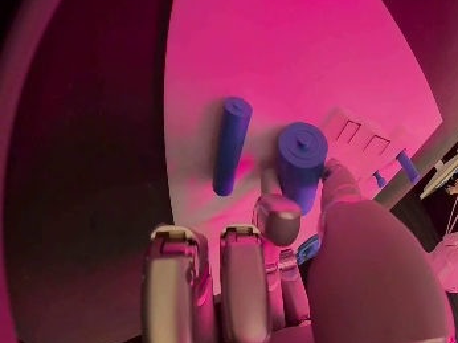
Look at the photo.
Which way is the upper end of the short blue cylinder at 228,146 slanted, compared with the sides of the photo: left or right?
Right
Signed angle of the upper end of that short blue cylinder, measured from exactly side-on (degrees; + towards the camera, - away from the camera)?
40
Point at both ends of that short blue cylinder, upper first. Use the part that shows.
240,98 and 219,195
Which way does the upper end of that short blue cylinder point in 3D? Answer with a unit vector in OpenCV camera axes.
x=0.18, y=-0.70, z=-0.69
